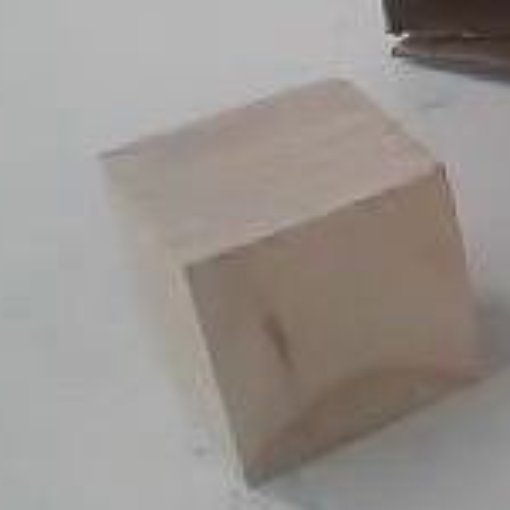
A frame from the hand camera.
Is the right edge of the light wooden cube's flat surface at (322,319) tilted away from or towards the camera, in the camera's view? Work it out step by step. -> Normal (right, down, forward): [0.36, 0.44, -0.82]
Result: Away
